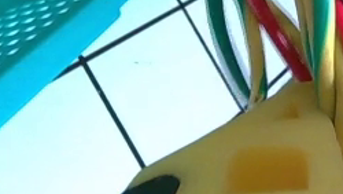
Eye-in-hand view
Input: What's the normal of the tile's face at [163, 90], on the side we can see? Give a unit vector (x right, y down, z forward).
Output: [0.58, -0.26, -0.77]
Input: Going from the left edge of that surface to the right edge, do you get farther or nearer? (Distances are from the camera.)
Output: Farther
